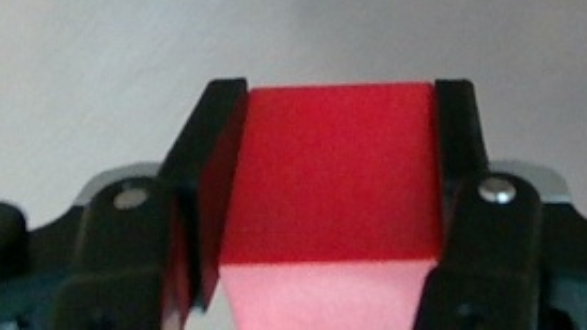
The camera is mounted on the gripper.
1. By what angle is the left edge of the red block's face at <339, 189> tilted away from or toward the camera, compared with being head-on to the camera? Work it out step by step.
Normal (right, down, forward): x=-0.14, y=-0.61, z=-0.78
Result: away from the camera by 8°
